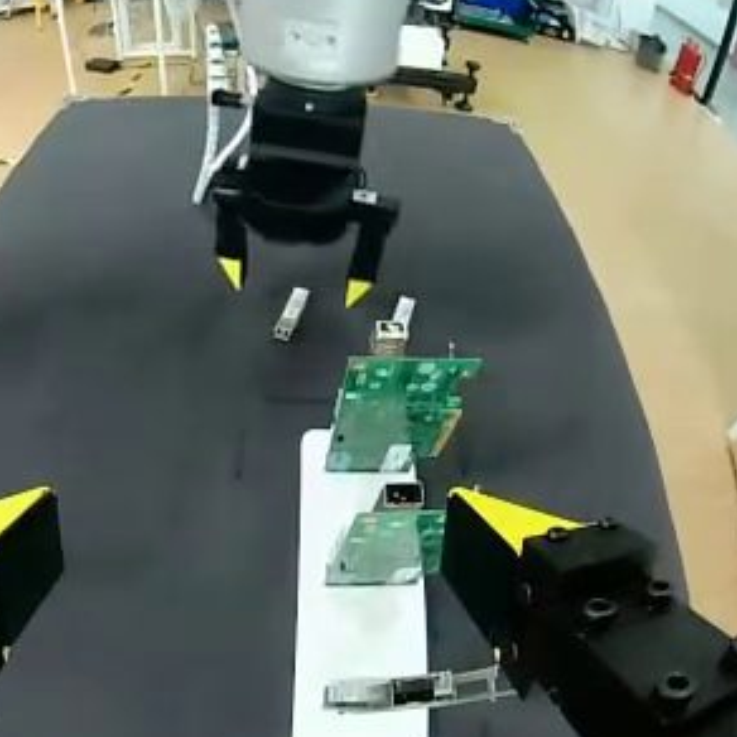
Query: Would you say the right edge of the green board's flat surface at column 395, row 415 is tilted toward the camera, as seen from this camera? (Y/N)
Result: N
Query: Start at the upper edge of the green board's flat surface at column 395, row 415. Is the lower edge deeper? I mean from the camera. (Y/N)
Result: Y
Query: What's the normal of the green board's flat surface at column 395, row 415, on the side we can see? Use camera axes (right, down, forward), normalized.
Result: (0.08, 0.80, -0.60)
